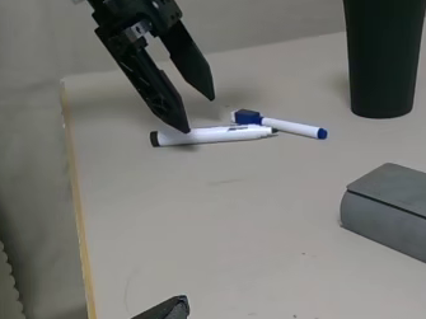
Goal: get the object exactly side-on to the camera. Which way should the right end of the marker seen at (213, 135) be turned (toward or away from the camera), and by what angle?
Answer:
turn it 3 degrees away from the camera
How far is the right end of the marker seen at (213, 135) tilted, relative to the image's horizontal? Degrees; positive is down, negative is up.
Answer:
-5
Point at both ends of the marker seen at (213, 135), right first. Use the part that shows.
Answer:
(275, 129) and (150, 141)
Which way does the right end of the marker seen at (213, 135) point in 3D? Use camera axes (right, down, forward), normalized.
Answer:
x=0.99, y=-0.11, z=-0.05
